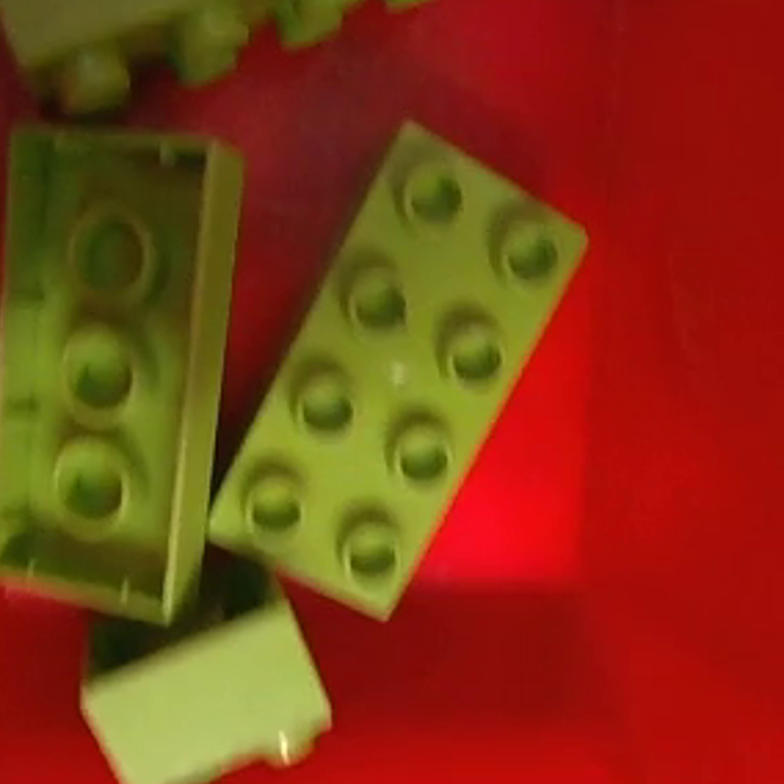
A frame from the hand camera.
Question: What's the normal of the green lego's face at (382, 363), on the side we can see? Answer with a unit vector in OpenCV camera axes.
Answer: [0.20, 0.09, -0.98]

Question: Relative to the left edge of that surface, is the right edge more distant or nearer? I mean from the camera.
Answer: More distant.

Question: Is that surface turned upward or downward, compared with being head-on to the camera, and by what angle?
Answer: Down by 4 degrees.

